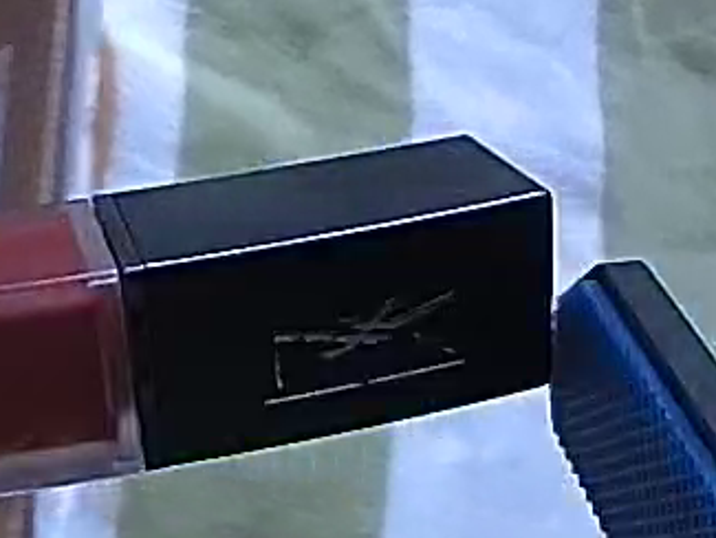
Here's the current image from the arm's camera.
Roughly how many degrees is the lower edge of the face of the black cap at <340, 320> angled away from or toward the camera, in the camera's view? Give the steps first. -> Normal (right, down, forward): [0.33, 0.34, -0.88]
Result: 23 deg away from the camera
